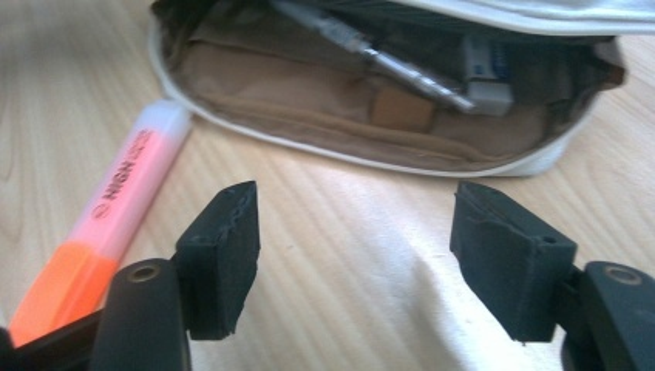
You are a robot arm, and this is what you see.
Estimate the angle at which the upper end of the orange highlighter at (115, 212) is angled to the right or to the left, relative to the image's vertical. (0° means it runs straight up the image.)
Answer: To the right by 30°
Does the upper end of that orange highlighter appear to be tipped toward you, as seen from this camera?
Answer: No
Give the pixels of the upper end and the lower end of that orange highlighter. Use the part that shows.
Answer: (177, 104) and (35, 348)
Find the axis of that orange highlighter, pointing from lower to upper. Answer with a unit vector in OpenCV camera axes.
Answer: (0.27, -0.87, 0.40)
